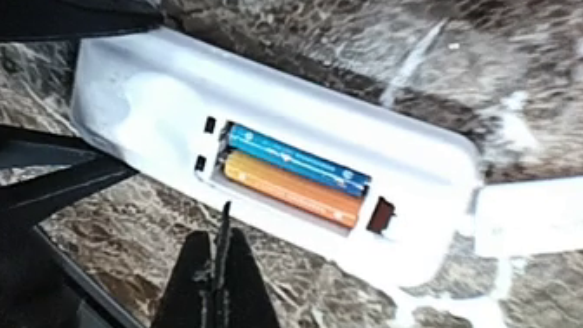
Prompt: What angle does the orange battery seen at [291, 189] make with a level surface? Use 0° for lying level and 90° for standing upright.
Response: 0 deg

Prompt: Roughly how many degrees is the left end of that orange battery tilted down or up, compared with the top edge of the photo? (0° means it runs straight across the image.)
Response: 21 deg up

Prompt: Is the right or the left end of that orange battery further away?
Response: left

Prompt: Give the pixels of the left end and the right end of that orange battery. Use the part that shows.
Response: [224, 162] and [358, 214]

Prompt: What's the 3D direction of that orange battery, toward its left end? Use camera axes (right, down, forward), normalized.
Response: [-0.91, -0.36, 0.21]

